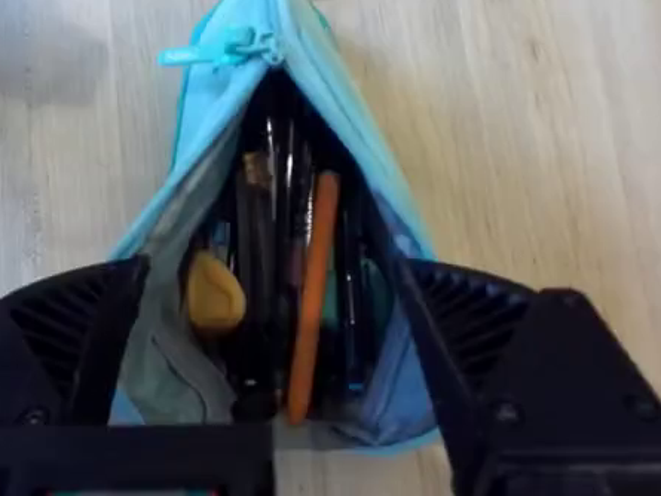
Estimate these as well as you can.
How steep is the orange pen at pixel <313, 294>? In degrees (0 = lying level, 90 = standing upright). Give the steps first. Ends: upper <331, 171>; lower <294, 423>
Axis, lower to upper (right, down, forward): (0.14, -0.99, 0.02)
Up: (0.15, -0.09, -0.98)
Result: 5 degrees.
